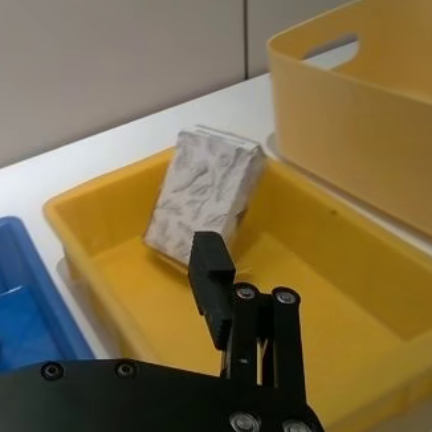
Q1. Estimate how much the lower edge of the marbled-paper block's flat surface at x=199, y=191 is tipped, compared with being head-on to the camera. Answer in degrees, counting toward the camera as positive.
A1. 7

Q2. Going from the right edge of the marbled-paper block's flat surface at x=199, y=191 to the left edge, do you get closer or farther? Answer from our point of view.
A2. farther

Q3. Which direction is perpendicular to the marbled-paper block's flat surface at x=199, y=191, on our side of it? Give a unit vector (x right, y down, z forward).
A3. x=-0.34, y=-0.08, z=-0.94

